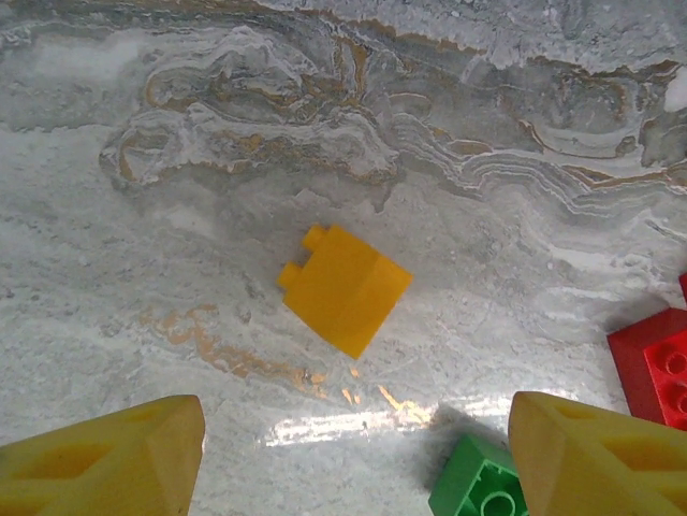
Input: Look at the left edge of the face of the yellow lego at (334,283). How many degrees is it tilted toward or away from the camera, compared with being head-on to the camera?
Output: away by 33°
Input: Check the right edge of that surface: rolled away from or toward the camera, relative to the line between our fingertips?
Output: toward
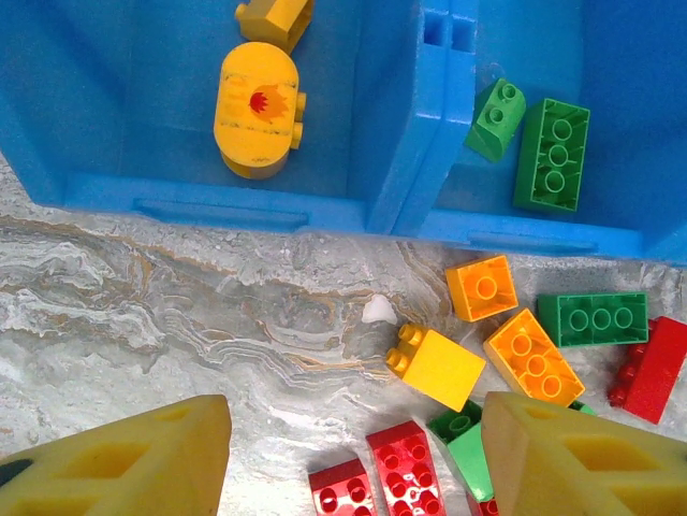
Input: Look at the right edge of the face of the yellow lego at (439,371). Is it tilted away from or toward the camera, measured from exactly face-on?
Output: away
